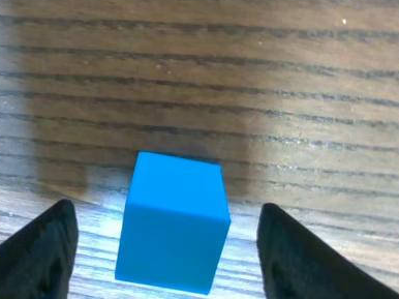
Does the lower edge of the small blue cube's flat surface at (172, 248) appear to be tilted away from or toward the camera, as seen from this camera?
Away.
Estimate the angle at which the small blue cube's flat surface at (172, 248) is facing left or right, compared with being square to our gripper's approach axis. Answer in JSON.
{"direction": "left", "degrees": 1}
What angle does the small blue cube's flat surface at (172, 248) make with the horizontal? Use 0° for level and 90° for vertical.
3°.
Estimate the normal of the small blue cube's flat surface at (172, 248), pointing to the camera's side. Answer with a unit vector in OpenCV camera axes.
(0.07, 0.37, -0.93)
